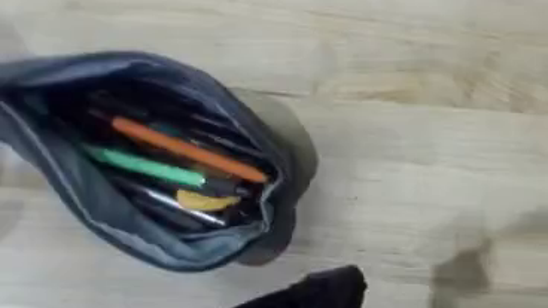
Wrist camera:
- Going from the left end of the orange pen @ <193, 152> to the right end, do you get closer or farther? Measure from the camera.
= closer
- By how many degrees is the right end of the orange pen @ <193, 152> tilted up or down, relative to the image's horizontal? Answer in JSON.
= {"direction": "down", "degrees": 20}
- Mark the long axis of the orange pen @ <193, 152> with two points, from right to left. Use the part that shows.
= <267, 180> and <108, 120>
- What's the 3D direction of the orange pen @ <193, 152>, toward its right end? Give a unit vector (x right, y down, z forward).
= [0.86, 0.32, -0.40]
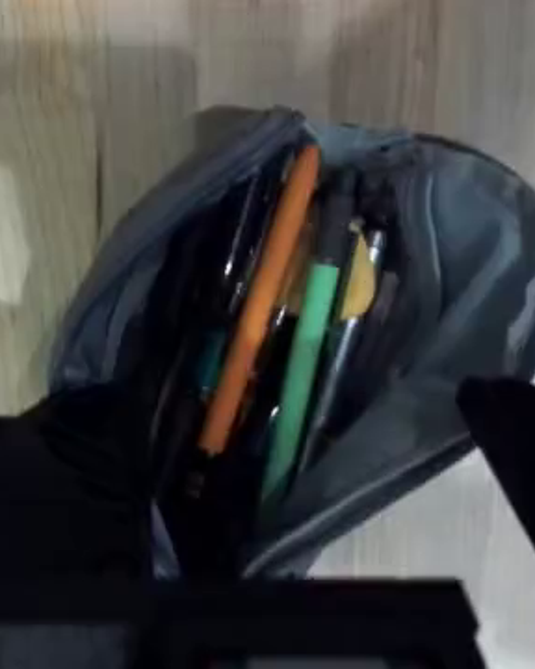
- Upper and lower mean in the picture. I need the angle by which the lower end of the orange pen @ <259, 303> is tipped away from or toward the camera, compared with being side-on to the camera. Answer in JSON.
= {"direction": "away", "degrees": 3}
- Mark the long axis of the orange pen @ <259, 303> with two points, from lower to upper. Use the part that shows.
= <208, 454> and <314, 145>
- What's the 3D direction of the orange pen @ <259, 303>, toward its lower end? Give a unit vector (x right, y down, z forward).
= [-0.32, 0.94, 0.09]
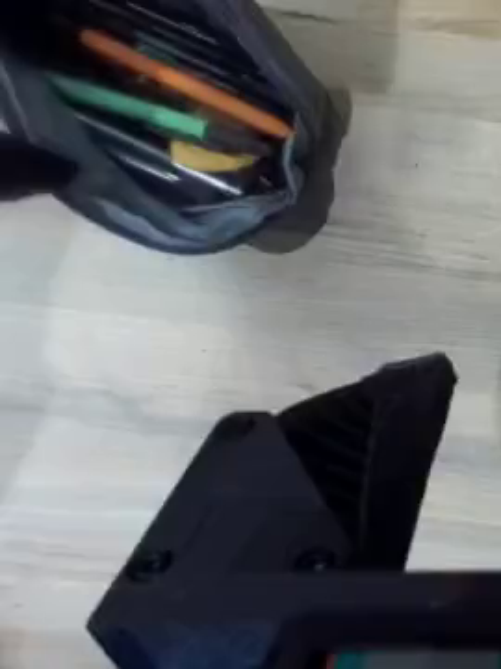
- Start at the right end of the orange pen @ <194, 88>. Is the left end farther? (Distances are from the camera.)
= yep
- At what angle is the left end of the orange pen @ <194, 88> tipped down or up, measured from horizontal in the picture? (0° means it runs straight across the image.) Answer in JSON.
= {"direction": "up", "degrees": 25}
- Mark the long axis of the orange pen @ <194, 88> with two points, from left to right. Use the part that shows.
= <79, 34> and <291, 135>
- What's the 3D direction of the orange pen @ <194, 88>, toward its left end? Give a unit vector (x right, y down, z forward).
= [-0.83, -0.43, 0.35]
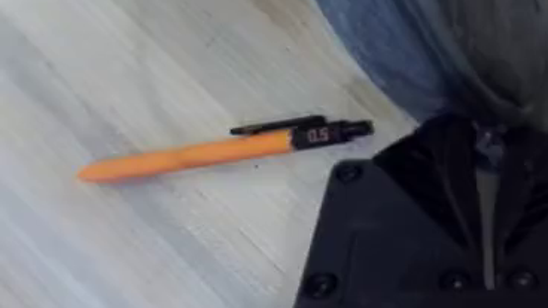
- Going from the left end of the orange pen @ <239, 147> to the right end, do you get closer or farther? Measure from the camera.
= closer
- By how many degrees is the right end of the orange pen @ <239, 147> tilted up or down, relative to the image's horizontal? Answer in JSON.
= {"direction": "up", "degrees": 11}
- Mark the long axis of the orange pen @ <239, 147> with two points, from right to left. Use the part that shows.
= <371, 121> and <78, 179>
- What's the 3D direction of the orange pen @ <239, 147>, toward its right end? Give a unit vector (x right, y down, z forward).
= [0.83, -0.16, -0.53]
